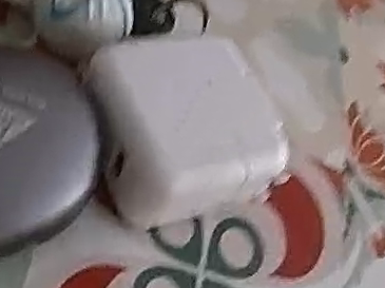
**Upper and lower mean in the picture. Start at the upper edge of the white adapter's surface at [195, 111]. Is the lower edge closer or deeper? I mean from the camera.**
closer

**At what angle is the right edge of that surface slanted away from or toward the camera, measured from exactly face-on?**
25 degrees away from the camera

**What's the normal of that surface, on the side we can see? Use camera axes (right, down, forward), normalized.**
(0.37, -0.47, -0.80)

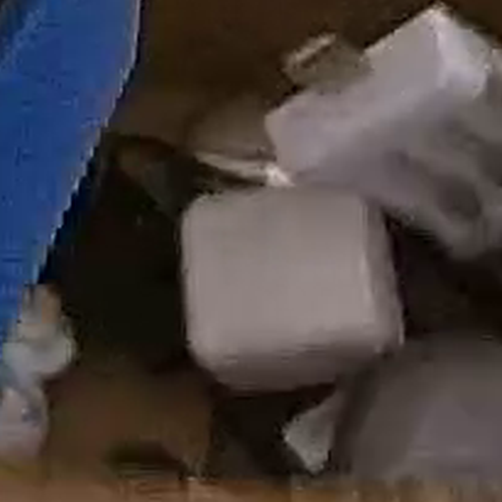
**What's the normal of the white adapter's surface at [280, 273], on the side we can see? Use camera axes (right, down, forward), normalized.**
(-0.20, -0.35, -0.92)

